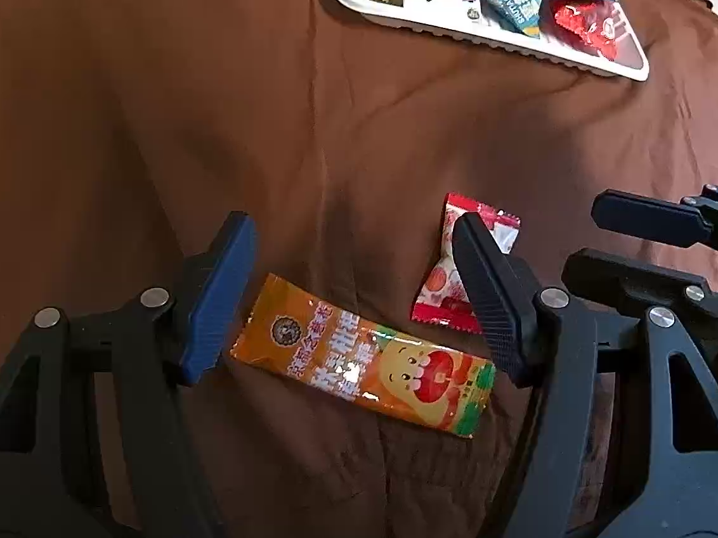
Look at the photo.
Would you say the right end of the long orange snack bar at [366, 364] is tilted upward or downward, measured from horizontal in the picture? Down
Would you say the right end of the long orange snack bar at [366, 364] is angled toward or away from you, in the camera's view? Away
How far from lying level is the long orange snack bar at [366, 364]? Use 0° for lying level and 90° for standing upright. 5°
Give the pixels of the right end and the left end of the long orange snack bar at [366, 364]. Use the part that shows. [488, 402] and [249, 310]
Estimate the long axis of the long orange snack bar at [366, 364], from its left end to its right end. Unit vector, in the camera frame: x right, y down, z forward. [0.88, 0.44, 0.18]
